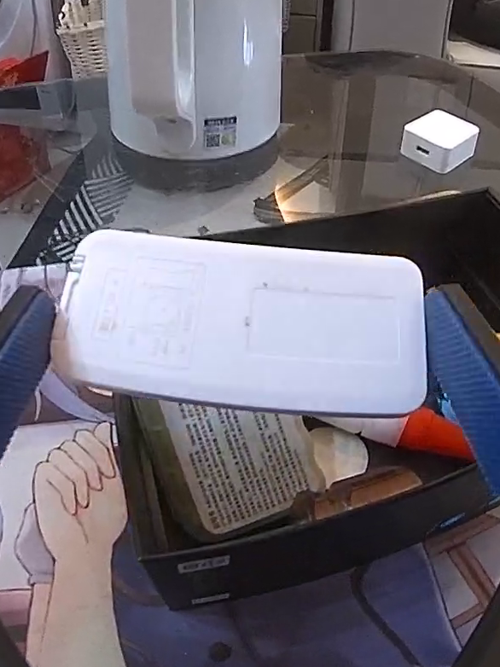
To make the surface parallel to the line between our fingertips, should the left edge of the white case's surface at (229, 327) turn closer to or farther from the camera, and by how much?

Turn it farther from the camera by 1 degree

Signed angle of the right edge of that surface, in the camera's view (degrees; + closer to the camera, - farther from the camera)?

-1

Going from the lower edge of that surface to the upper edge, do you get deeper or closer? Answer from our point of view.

Deeper

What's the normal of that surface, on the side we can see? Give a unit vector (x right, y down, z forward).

x=0.04, y=-0.26, z=-0.96

